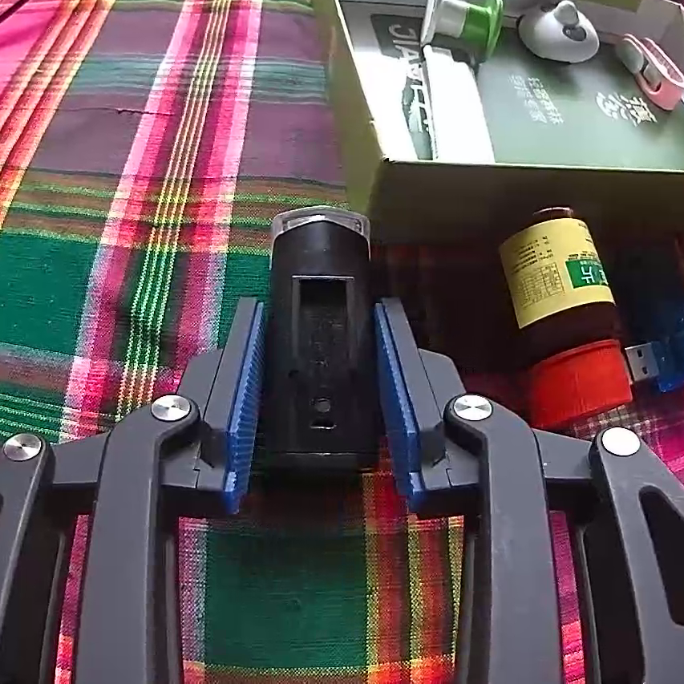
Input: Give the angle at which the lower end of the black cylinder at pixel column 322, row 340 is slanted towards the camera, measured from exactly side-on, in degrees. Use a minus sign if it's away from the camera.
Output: 20
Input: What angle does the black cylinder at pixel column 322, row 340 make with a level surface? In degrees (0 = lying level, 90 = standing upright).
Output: 3 degrees
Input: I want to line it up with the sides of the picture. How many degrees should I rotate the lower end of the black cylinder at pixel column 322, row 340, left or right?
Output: 0 degrees
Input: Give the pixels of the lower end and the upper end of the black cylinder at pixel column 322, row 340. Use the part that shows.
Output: column 322, row 473 and column 322, row 206
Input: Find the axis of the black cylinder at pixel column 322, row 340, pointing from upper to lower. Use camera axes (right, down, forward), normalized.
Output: x=0.02, y=0.95, z=-0.31
